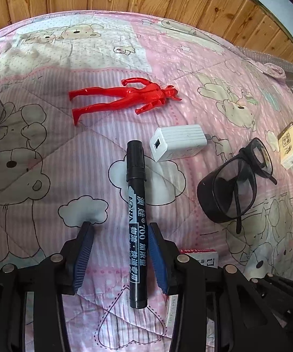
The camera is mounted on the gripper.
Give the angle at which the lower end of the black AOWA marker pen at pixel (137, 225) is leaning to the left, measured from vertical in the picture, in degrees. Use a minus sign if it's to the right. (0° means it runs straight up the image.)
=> -2
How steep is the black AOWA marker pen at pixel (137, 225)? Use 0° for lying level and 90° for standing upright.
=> 1°
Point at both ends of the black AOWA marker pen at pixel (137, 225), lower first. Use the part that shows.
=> (138, 308) and (133, 140)
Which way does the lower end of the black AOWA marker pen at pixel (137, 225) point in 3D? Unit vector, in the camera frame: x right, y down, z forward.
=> [0.07, 0.96, -0.28]
